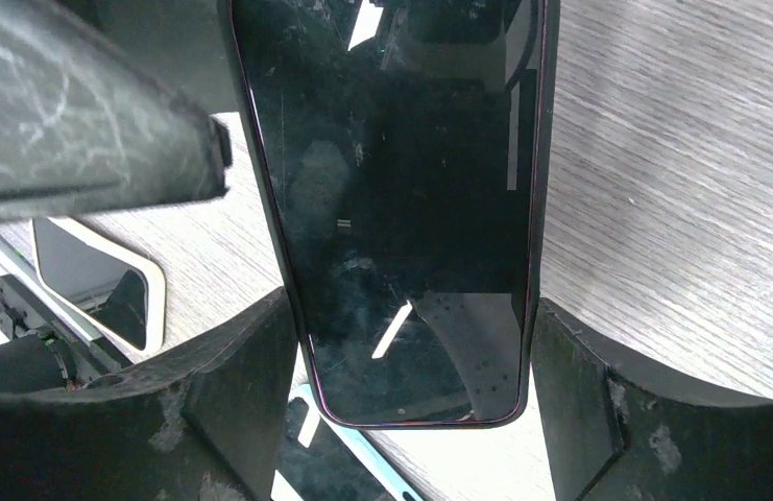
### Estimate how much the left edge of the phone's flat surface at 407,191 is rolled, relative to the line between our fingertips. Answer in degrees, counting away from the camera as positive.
1

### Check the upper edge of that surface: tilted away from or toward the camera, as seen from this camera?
Toward the camera

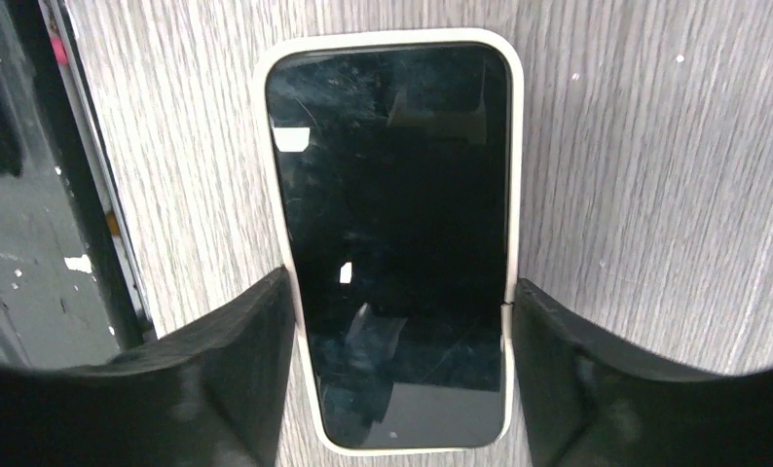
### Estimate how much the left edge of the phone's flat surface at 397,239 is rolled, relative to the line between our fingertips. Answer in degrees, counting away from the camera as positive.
1

